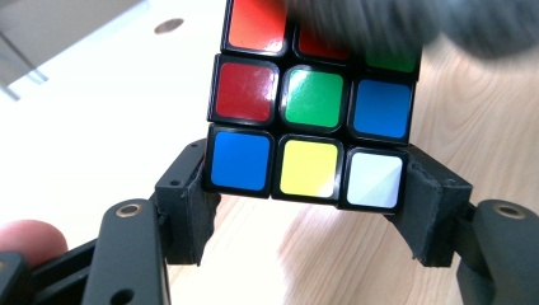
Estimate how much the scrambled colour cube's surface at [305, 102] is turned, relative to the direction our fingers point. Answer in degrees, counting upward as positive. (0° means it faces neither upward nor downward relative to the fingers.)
13
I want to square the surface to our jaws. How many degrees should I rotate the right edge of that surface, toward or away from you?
turn it 2 deg toward me
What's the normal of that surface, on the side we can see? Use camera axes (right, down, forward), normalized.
(0.03, 0.07, -1.00)
